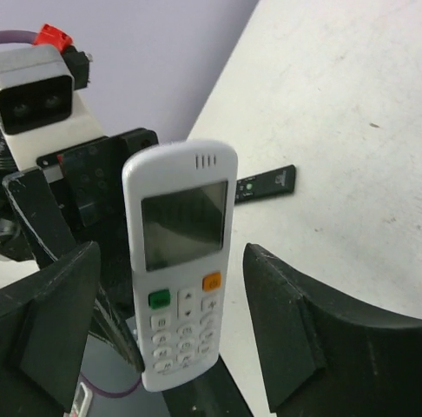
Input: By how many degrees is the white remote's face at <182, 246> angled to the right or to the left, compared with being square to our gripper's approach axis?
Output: To the right by 22 deg.
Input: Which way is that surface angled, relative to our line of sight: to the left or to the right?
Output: To the right.
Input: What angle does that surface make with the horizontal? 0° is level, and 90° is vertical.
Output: 87 deg.
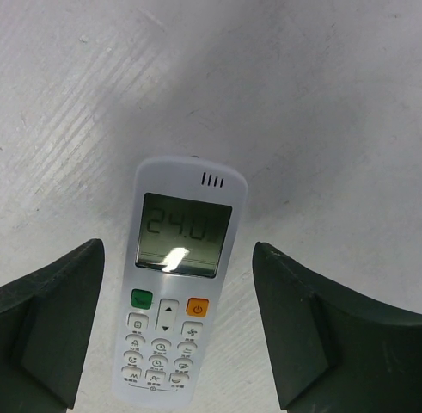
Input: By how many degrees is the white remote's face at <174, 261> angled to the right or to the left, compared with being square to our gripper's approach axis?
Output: To the right by 1 deg.
